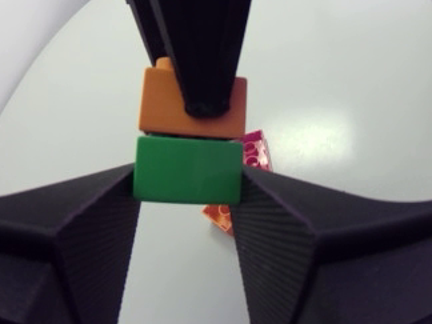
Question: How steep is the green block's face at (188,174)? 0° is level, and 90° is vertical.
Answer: 49 degrees

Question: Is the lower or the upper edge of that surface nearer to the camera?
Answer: Upper

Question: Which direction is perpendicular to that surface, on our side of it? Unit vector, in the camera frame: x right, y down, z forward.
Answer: (0.11, 0.20, -0.97)

